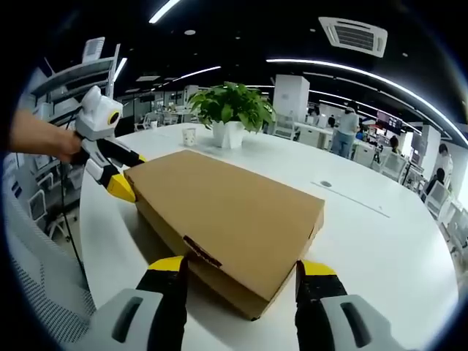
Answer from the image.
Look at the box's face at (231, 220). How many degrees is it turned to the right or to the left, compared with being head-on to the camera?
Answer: 2° to the right
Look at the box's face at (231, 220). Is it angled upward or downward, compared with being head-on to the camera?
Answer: upward
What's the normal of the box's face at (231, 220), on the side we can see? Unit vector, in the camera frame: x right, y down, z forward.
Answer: [0.04, -0.90, -0.44]
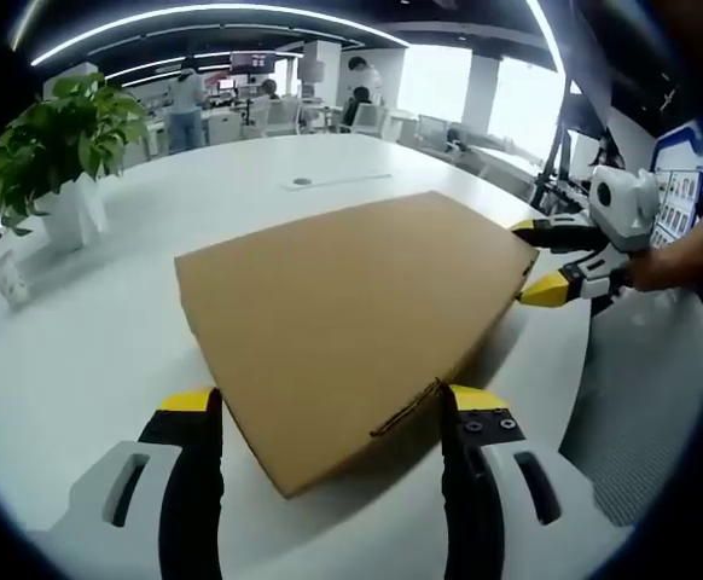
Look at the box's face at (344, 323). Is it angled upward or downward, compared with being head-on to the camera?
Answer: upward
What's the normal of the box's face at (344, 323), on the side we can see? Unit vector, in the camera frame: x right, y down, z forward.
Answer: [0.11, -0.75, -0.66]
